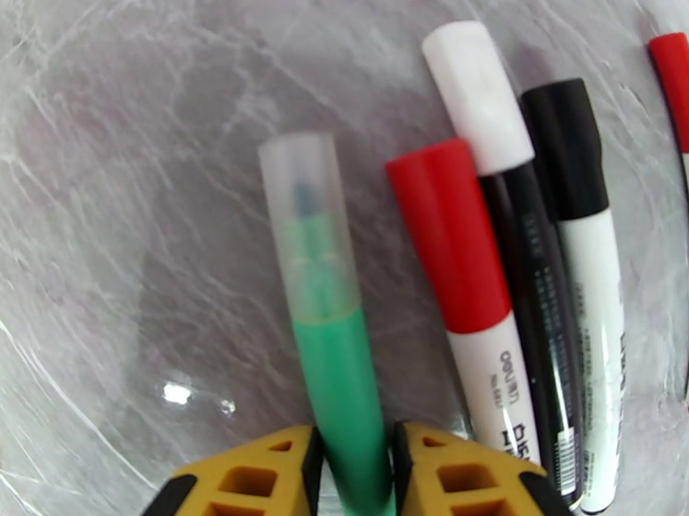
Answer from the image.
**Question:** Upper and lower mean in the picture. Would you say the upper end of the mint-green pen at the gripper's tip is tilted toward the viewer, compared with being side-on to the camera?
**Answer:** Yes.

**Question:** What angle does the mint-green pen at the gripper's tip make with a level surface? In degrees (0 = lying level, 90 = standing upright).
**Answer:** 1°.

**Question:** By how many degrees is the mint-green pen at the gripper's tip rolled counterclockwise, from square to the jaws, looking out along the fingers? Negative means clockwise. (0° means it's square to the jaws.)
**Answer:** 11

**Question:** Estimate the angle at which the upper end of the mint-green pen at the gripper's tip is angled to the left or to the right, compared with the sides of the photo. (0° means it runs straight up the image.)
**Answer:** 12° to the left.

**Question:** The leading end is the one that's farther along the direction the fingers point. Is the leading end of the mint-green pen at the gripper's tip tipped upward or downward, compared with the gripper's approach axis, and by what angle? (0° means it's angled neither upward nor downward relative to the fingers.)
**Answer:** 70° upward.

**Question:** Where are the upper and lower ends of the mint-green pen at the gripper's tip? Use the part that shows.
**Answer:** (292, 134) and (373, 515)

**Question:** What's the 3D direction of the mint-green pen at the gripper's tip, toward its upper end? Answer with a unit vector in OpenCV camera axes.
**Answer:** x=-0.18, y=-0.97, z=-0.16

